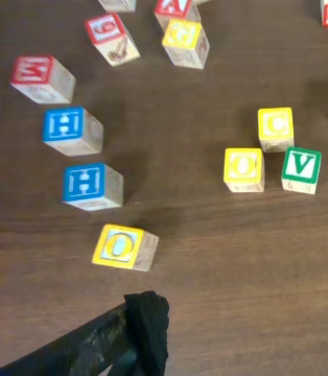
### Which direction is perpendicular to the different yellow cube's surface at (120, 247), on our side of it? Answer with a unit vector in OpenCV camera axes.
x=-0.35, y=-0.32, z=-0.88

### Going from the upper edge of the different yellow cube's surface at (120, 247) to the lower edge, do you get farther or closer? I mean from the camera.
Closer

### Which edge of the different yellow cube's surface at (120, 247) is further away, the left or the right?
Left

